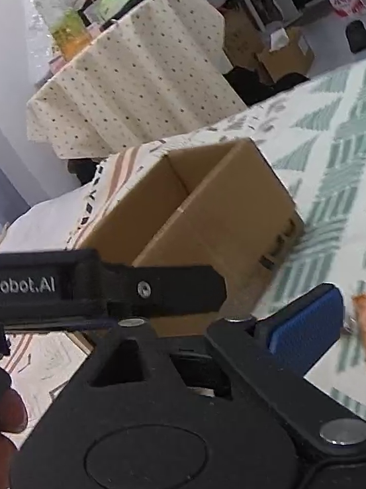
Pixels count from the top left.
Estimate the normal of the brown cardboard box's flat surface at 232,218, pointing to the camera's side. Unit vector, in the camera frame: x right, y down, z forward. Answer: [0.44, -0.02, -0.90]
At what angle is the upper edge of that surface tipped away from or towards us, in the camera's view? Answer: away by 4°
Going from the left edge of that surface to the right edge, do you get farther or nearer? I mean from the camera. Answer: farther
